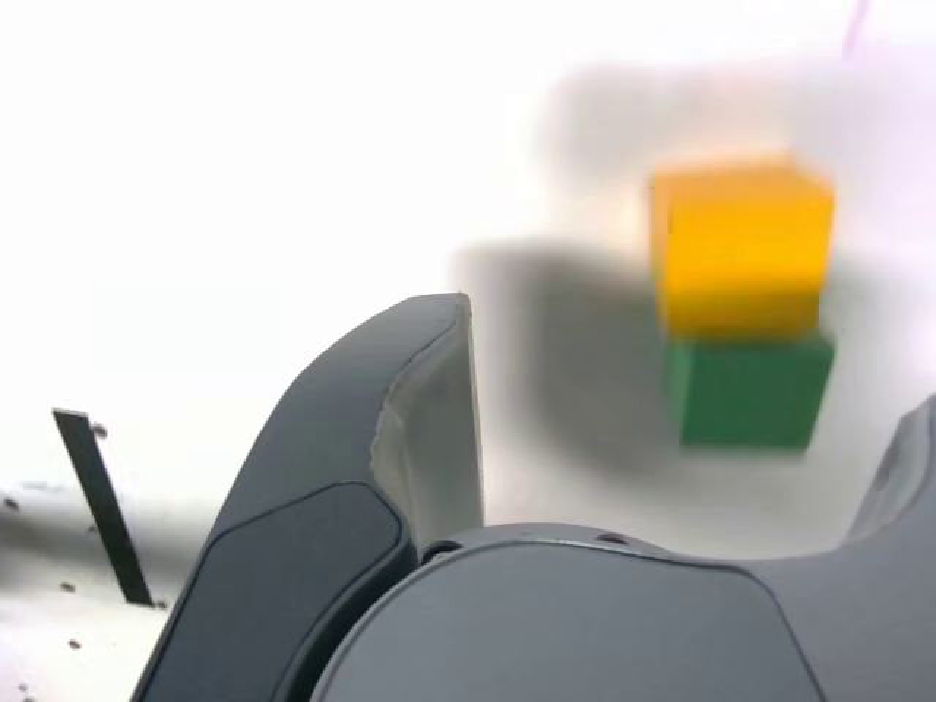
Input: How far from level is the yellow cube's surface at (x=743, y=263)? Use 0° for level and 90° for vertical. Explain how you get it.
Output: Normal (right, down, forward): x=-0.16, y=0.45, z=-0.88
Up: x=-0.16, y=0.48, z=-0.86
Result: 2°
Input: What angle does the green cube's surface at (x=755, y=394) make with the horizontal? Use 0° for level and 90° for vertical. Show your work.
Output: Normal (right, down, forward): x=-0.16, y=0.47, z=-0.87
Up: x=-0.16, y=0.48, z=-0.86
Result: 1°
